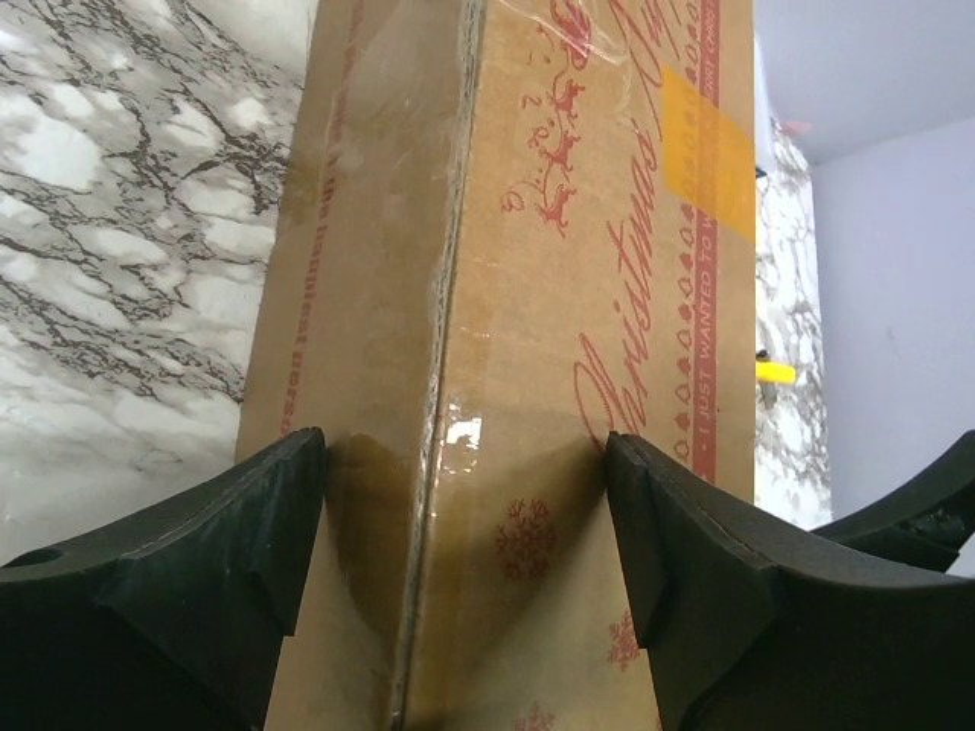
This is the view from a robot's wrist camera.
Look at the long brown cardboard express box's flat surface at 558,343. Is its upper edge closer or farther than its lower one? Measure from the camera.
Farther.

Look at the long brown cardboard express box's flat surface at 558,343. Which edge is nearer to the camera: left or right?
Left.

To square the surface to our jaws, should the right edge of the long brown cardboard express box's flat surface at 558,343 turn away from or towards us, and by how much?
Turn it 41° towards us.

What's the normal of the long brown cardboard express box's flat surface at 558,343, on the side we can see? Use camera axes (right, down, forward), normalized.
(0.65, -0.09, -0.75)

